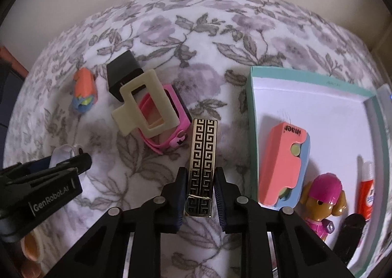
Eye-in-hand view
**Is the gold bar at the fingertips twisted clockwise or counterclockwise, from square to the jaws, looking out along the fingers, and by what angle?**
6° clockwise

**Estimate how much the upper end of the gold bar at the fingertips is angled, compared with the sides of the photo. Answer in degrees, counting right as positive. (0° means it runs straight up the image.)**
5

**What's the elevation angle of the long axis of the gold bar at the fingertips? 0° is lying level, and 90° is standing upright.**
4°

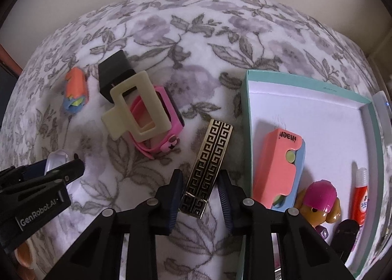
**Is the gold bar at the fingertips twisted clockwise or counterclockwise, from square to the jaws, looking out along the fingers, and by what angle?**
23° clockwise

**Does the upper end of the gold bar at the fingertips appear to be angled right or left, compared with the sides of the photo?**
right

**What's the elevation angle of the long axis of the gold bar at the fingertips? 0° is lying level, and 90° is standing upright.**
0°

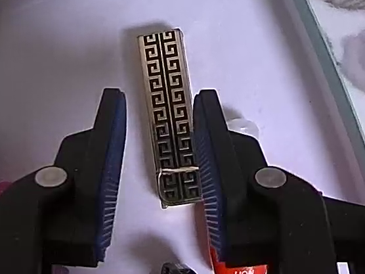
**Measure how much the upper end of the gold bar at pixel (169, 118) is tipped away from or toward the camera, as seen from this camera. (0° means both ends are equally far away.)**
5° away

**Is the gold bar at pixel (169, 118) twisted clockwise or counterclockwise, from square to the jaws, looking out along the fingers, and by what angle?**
8° counterclockwise

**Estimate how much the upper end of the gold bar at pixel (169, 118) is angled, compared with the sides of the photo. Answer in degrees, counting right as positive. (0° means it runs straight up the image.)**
-7

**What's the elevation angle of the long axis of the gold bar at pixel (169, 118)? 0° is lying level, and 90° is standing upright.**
1°

